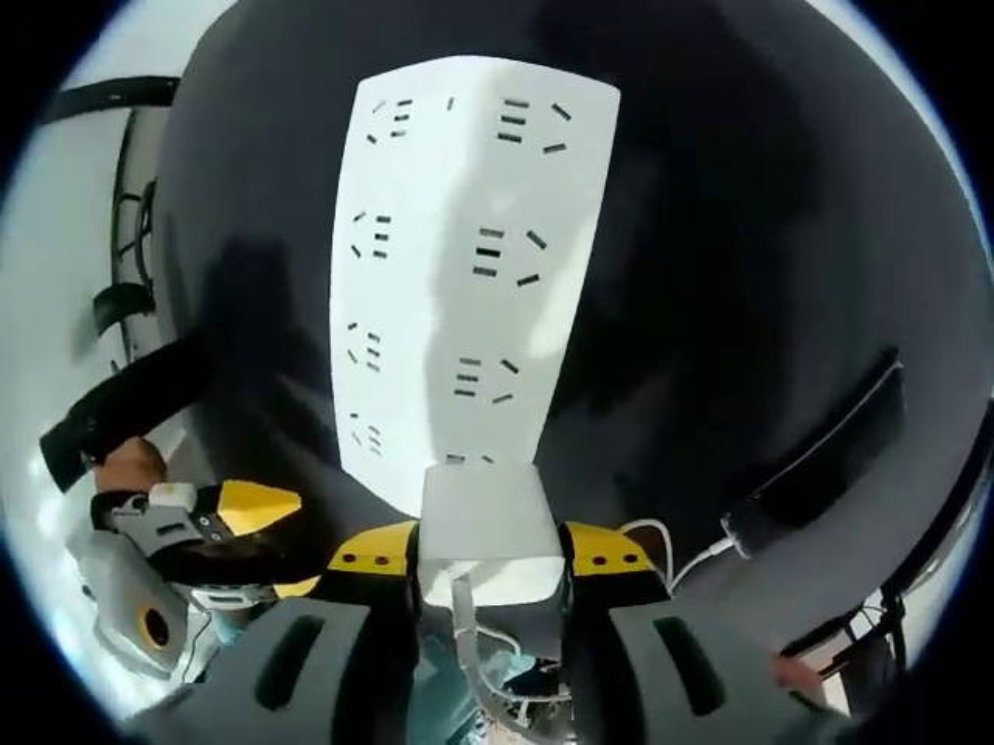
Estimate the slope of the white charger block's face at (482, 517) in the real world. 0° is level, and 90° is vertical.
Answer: 90 degrees
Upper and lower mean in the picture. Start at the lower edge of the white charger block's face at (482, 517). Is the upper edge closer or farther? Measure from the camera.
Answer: Farther
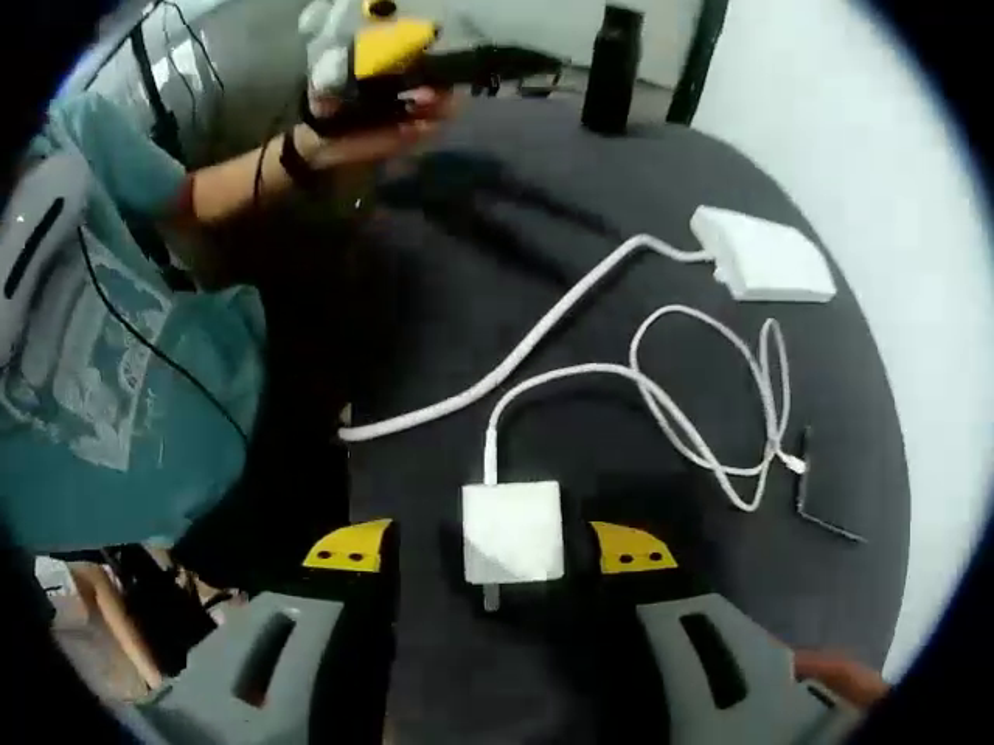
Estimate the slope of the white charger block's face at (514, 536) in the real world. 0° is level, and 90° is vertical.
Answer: 2 degrees
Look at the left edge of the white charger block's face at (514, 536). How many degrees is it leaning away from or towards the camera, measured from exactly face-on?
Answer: Towards by 4 degrees
